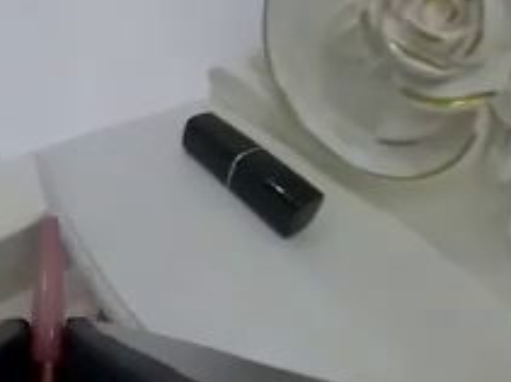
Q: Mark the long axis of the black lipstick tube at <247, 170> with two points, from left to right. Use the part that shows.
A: <188, 120> and <308, 224>
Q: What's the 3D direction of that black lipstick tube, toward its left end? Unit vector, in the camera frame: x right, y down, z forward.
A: x=-0.69, y=-0.63, z=0.35
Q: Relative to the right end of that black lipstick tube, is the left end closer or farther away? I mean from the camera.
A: farther away
